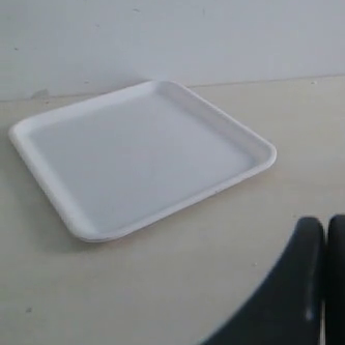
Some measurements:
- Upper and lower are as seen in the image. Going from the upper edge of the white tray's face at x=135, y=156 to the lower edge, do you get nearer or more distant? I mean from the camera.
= Nearer
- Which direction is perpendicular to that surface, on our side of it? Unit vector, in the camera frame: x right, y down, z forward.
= [-0.14, -0.83, -0.54]
